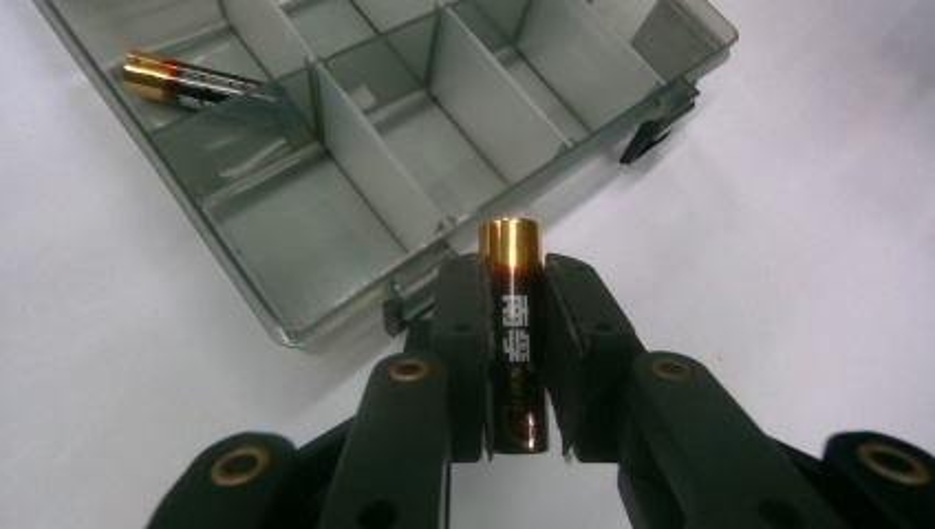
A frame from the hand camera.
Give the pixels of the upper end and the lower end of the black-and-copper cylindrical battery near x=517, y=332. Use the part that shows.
x=516, y=218 and x=518, y=453

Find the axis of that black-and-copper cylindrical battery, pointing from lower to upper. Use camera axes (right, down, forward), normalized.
[0.02, -0.97, 0.24]

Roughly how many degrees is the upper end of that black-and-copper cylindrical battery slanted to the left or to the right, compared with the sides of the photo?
0 degrees

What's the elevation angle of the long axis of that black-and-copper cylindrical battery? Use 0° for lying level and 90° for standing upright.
5 degrees

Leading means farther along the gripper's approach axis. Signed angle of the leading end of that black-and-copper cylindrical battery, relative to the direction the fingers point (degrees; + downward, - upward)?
-58

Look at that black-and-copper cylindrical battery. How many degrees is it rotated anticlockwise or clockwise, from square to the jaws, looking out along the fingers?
1 degree clockwise

